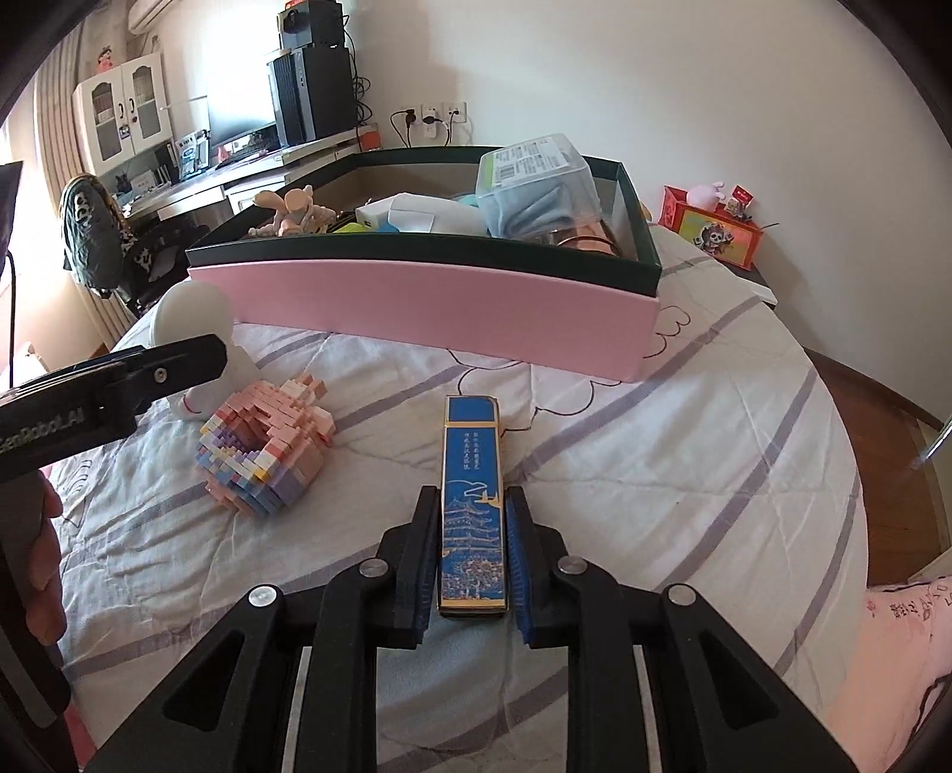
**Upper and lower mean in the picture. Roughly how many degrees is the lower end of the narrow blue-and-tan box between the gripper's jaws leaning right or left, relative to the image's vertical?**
0°

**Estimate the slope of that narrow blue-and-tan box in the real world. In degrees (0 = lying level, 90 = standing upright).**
3°

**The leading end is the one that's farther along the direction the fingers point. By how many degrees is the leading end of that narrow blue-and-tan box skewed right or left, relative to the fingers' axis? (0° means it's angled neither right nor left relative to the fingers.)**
0°

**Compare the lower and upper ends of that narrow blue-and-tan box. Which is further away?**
the upper end

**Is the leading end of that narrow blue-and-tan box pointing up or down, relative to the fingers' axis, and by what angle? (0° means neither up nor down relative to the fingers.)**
up by 32°

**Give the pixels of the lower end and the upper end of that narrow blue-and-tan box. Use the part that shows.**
[471, 615] and [471, 395]

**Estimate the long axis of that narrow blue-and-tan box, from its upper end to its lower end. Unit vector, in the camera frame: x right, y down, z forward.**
[0.01, 0.69, -0.73]

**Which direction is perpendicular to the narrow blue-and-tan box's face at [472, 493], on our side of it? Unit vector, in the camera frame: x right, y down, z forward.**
[0.01, -0.73, -0.68]

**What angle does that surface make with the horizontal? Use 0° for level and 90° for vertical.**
4°

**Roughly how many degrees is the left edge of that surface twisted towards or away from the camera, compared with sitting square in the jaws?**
0°

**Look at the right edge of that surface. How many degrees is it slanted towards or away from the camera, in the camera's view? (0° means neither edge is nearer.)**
0°

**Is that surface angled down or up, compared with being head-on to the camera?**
up

